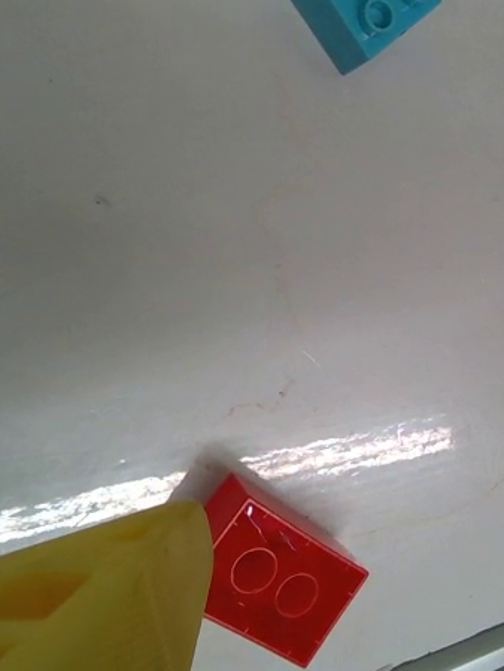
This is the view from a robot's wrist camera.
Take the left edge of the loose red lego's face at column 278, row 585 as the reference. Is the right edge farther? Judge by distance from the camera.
Yes
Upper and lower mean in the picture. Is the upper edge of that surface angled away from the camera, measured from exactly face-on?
No
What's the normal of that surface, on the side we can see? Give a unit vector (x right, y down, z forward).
[0.29, 0.11, -0.95]
